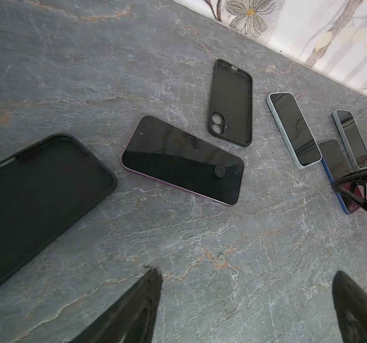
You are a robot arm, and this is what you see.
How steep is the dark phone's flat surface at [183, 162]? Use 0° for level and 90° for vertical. 2 degrees.
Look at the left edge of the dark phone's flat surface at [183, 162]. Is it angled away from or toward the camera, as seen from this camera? Toward the camera.
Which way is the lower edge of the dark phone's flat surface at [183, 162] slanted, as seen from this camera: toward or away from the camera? Toward the camera.
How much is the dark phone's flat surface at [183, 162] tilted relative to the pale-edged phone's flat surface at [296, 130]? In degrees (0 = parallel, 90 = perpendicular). 2 degrees.
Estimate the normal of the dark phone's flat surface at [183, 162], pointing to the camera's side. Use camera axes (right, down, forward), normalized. x=0.21, y=-0.30, z=-0.93
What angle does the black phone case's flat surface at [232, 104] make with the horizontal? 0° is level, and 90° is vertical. 1 degree.
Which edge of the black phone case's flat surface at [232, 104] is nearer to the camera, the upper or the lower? The lower edge.
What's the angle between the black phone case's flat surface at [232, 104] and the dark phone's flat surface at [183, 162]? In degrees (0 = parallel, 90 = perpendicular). 3 degrees.
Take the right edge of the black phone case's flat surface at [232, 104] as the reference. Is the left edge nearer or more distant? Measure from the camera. Nearer.
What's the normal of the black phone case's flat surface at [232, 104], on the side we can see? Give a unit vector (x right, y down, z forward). x=0.19, y=-0.34, z=-0.92
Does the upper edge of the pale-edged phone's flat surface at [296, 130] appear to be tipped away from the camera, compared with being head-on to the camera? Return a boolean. True
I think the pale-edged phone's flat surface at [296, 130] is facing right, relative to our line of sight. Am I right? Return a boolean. True
